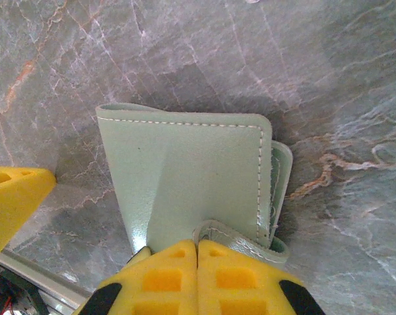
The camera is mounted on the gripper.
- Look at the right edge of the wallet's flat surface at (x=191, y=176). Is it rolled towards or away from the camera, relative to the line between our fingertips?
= towards
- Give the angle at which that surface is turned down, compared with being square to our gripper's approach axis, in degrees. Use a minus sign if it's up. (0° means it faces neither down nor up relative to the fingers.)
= 3
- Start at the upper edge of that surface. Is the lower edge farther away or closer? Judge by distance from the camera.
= farther away
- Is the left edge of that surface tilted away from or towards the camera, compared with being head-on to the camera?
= away
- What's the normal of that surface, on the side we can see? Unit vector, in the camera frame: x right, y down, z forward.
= (-0.42, 0.44, -0.79)
